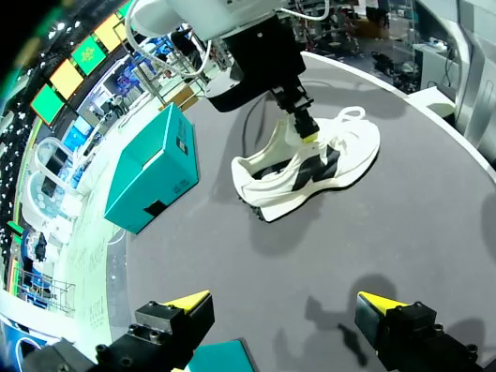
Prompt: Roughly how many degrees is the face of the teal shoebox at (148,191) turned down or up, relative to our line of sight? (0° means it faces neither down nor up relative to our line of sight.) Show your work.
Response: Normal (right, down, forward): x=0.31, y=0.66, z=-0.69
Result: Down by 42°

